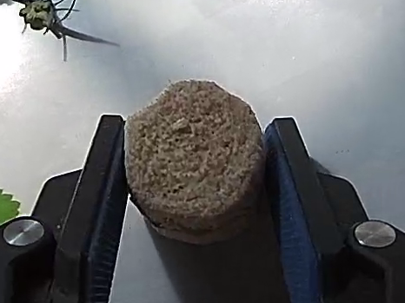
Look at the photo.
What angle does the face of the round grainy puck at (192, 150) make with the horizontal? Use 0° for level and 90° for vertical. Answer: 7°
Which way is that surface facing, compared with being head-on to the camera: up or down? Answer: up
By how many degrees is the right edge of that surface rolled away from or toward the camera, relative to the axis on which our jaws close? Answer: 7° toward
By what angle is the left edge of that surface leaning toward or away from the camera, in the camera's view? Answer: 7° away
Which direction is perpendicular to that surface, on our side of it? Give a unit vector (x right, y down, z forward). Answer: (-0.09, -0.26, -0.96)
